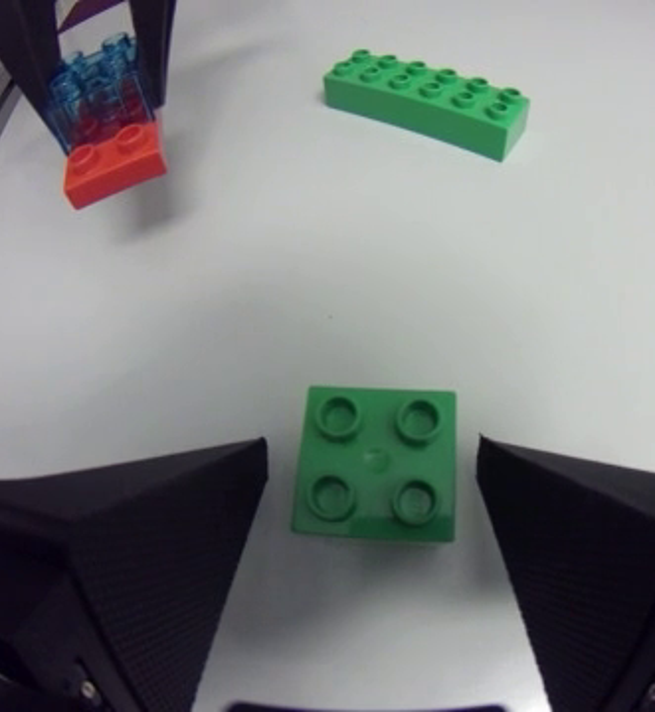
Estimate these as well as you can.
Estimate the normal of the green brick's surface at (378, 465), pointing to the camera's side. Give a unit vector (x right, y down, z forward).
(-0.12, -0.39, -0.91)

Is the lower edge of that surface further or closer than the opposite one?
Closer.

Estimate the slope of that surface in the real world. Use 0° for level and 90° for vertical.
3°.

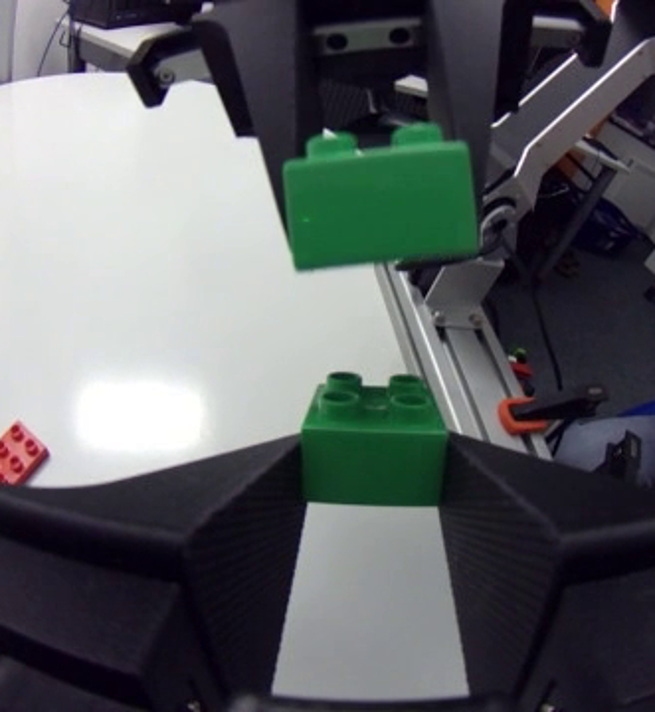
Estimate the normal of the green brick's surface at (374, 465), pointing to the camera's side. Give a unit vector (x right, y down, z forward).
(-0.11, 0.28, -0.95)

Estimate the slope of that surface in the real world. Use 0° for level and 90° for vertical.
59°.

